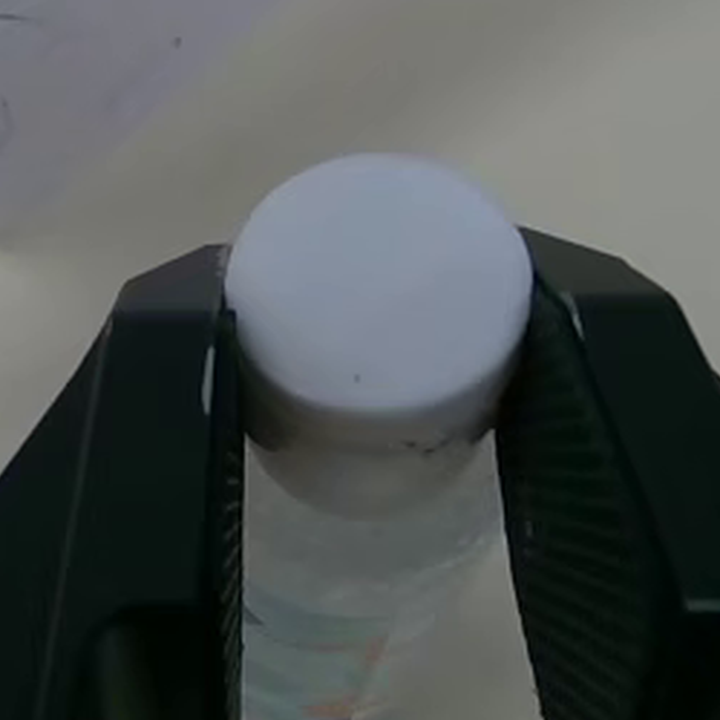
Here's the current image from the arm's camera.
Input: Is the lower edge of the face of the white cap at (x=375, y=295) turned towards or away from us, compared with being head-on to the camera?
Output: Towards
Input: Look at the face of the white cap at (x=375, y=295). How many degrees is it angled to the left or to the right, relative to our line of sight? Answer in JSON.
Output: {"direction": "right", "degrees": 2}
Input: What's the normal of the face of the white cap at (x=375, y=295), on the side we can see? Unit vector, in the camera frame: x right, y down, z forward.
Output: x=0.02, y=-0.52, z=-0.86
